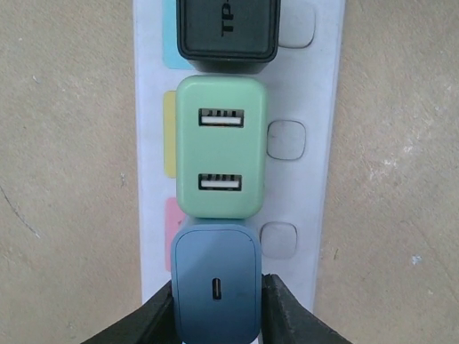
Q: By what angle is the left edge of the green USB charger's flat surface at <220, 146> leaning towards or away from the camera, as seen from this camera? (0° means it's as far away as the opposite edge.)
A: 3 degrees towards
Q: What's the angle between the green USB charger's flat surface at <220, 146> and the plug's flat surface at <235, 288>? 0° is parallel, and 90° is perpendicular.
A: 6 degrees
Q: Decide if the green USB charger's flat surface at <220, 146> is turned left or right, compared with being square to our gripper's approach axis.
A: Right
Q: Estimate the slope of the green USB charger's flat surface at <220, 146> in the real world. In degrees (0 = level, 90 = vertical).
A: 9 degrees
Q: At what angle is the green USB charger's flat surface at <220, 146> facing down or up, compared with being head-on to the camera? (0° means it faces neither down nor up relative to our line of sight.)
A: 1 degree down
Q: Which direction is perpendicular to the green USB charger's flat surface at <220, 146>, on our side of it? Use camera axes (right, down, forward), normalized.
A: [0.08, 0.09, -0.99]
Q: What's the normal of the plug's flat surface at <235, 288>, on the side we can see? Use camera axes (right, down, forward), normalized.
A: [-0.02, 0.10, -0.99]
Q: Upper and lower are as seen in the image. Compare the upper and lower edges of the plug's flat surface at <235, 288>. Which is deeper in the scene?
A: Lower
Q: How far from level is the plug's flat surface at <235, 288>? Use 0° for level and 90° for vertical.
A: 5 degrees
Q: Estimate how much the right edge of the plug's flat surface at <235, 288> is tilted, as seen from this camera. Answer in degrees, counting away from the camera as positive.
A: 0
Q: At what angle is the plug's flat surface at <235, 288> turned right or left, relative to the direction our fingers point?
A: 1 degree right
